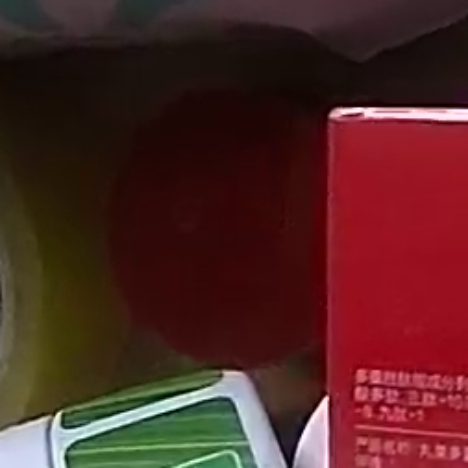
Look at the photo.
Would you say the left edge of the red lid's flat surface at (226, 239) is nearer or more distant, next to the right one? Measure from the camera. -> more distant
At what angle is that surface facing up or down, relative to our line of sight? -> 6° down
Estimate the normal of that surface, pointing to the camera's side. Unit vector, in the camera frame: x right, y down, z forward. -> (-0.42, 0.09, -0.90)
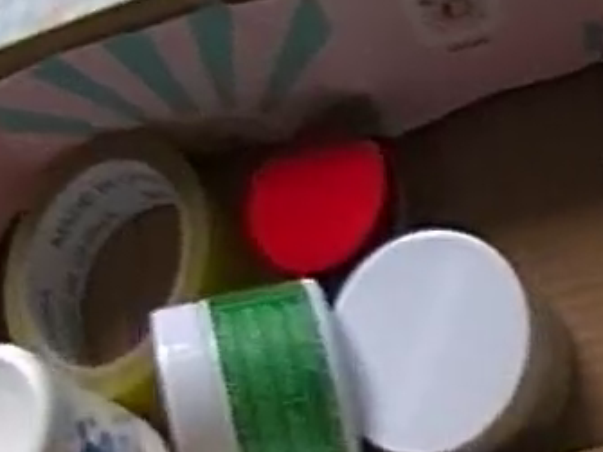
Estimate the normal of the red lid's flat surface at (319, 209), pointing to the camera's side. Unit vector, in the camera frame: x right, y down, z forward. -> (-0.45, -0.35, -0.82)
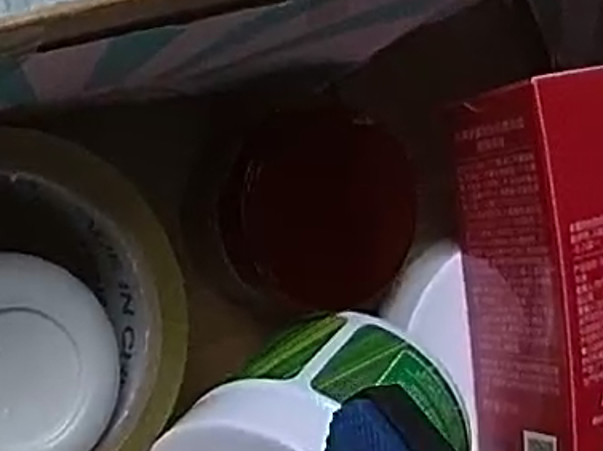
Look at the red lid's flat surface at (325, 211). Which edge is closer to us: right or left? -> left
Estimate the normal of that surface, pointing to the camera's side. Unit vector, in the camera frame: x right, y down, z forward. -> (0.45, -0.03, -0.89)
